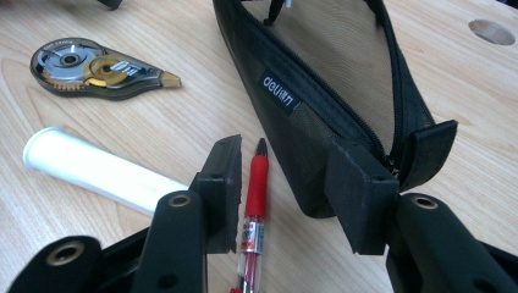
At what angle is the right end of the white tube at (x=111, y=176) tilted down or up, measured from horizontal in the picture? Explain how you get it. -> Ends: right (x=180, y=203); left (x=26, y=142)
Result: 21° down
